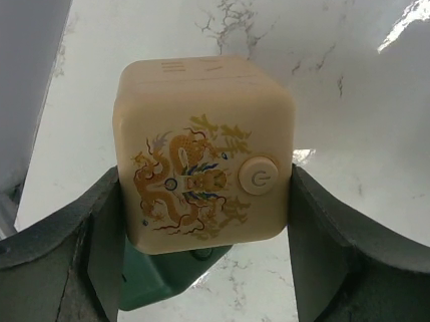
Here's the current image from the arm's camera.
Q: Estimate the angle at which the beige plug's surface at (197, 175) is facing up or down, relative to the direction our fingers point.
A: Up by 31°.
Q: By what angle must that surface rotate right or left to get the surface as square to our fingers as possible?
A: Turn it left by 7°.
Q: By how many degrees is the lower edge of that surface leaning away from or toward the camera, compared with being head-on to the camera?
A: Away by 26°.
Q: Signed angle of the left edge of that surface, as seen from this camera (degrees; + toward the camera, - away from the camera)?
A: 4
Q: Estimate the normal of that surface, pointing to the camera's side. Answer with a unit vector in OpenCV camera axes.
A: x=0.10, y=0.41, z=-0.91
